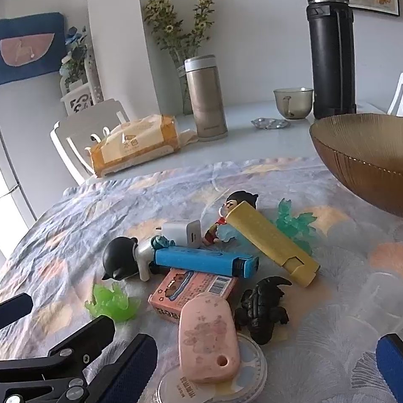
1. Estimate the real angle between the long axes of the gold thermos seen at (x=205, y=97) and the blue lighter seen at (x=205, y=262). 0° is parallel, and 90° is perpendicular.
90°
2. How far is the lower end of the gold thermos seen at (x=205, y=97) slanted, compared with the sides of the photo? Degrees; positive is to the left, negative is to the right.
-9
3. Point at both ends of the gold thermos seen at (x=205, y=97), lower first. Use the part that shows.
(x=213, y=139) and (x=199, y=56)
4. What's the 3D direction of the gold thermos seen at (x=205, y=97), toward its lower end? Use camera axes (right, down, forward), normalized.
x=0.23, y=0.88, z=0.43
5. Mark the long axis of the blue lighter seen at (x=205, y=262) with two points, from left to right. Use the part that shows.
(x=154, y=254) and (x=257, y=269)
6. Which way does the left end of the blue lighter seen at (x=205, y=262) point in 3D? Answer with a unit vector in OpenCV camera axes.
x=-0.86, y=-0.03, z=0.51
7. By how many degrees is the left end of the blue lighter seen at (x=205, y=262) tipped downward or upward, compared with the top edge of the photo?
8° upward
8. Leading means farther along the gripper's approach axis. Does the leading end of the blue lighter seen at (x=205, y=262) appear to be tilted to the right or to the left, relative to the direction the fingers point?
to the left
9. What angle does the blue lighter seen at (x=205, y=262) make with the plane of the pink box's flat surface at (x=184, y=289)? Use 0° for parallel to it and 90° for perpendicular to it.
0°
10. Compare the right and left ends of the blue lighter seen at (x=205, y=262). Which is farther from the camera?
the left end
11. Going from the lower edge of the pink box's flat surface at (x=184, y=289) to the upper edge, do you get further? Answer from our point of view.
yep
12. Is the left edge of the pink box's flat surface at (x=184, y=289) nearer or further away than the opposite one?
further away
